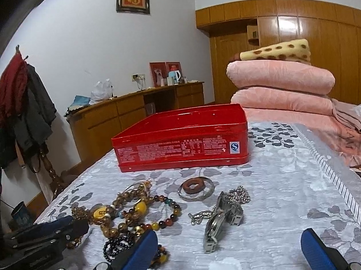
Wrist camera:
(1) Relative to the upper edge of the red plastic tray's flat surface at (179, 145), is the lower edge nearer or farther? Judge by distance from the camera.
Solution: Farther.
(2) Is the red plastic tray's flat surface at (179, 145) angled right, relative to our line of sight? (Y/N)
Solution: N
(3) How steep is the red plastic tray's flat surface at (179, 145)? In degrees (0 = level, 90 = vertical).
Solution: 89°.
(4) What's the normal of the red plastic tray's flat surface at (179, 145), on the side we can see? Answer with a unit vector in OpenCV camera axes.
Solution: x=-0.25, y=0.29, z=-0.92
